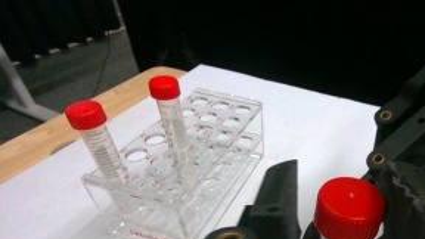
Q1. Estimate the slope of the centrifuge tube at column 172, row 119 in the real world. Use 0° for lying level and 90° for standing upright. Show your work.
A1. Ends: lower column 183, row 161; upper column 161, row 75
Axis, upper to lower (right, down, forward): x=0.10, y=0.82, z=0.56
Up: x=-0.12, y=-0.84, z=-0.52
Result: 88°

